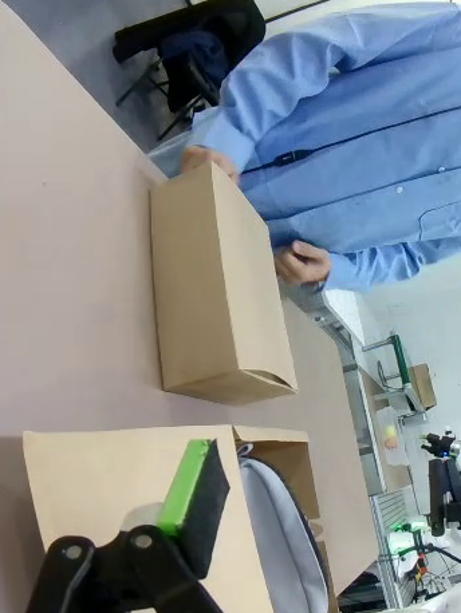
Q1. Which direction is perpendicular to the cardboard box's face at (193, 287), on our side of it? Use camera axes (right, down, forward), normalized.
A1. x=-0.46, y=-0.24, z=-0.86

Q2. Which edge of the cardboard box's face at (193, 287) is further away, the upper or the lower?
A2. Upper

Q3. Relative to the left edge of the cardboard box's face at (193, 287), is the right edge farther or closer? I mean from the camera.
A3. Closer

